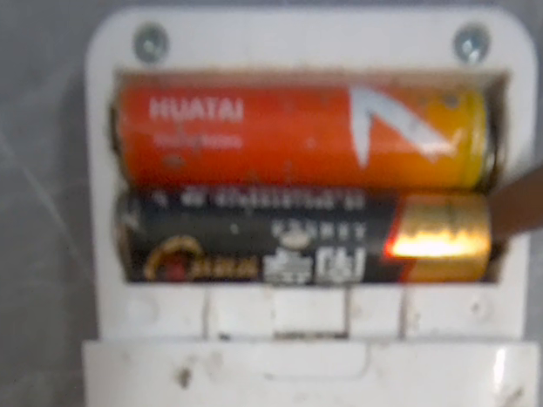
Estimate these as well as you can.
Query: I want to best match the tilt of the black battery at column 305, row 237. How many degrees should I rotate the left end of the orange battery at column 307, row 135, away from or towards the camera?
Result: Turn it 2 deg away from the camera.
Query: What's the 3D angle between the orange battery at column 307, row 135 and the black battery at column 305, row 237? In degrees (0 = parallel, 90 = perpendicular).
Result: 2 deg.
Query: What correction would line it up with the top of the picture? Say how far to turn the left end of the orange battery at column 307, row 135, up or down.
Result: Turn it 1 deg down.
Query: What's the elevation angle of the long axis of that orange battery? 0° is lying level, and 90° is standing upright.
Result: 3 deg.
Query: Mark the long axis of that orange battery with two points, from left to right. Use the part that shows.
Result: column 114, row 133 and column 498, row 138
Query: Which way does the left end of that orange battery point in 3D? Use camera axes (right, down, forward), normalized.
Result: x=-1.00, y=0.01, z=0.02
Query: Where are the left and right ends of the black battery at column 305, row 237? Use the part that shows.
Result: column 116, row 235 and column 491, row 239
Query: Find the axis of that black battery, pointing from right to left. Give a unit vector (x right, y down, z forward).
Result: x=-1.00, y=0.01, z=0.06
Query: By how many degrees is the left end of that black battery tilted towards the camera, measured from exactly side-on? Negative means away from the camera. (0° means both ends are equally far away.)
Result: -1
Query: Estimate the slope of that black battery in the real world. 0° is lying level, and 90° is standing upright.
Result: 1 deg.
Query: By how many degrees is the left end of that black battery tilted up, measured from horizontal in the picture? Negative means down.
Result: 1
